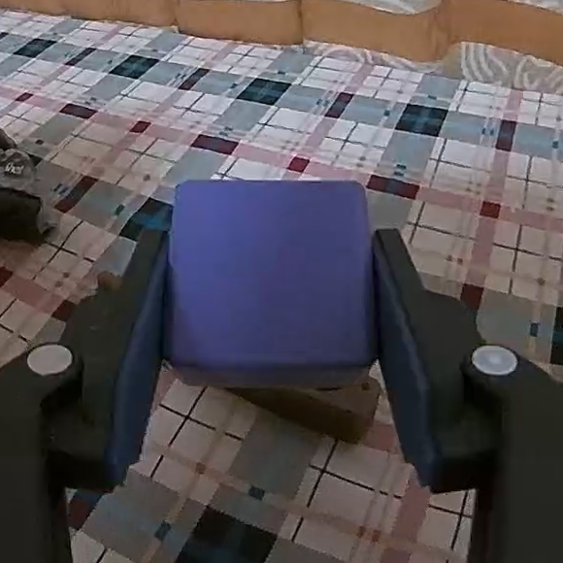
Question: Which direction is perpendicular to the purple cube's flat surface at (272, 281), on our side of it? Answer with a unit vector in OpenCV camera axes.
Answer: x=0.01, y=-0.33, z=-0.94

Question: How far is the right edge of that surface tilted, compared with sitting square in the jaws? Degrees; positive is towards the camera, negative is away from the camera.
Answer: 1

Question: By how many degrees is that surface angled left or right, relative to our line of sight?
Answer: 0 degrees

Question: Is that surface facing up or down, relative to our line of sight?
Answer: Up

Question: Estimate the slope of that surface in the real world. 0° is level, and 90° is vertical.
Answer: 21 degrees

